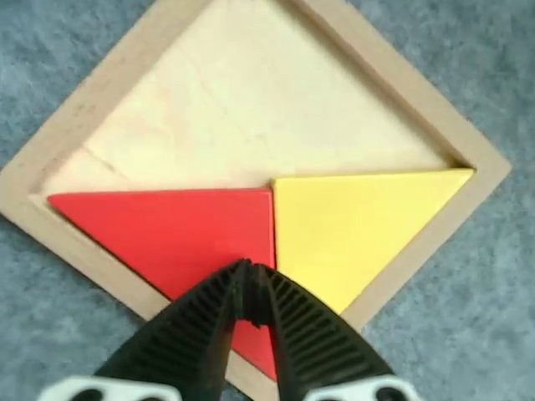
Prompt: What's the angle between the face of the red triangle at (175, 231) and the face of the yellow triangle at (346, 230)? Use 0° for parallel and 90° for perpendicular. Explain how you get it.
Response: Normal (right, down, forward): [0.08, 0.16, -0.98]
Other normal: [0.08, 0.13, -0.99]
Result: 2°

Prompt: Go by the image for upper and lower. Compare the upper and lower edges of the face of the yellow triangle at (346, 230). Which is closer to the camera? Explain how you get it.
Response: Normal (right, down, forward): [0.08, 0.13, -0.99]
Result: upper

